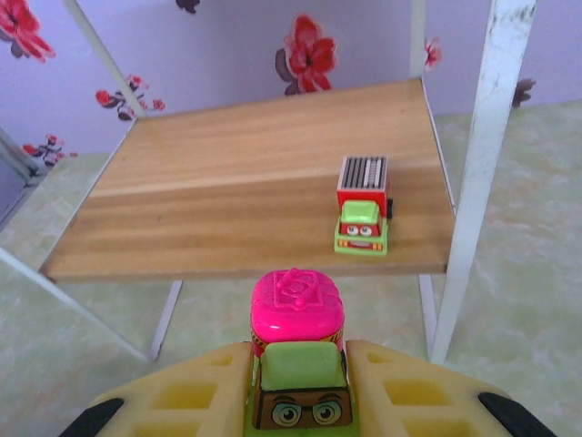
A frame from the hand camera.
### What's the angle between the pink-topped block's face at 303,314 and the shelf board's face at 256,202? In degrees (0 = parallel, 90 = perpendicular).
19°.

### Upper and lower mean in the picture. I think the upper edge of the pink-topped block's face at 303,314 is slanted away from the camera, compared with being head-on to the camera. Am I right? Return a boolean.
True

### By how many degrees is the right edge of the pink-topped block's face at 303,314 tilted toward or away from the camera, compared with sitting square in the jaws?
Away by 1°.

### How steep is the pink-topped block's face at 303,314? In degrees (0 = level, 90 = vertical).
19°.

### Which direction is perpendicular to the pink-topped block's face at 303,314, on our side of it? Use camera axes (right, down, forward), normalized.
[-0.01, -0.83, -0.56]

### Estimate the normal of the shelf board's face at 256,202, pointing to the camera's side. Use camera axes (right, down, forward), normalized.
[-0.22, -0.64, -0.73]

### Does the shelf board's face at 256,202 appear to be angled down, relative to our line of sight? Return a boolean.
False

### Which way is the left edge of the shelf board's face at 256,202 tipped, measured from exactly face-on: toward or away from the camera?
Away.

